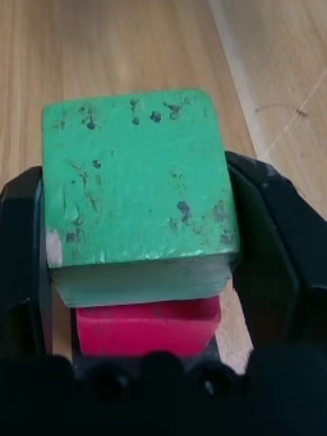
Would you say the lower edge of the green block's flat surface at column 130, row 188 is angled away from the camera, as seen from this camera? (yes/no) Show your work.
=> Normal (right, down, forward): [0.07, -0.38, -0.92]
Result: no
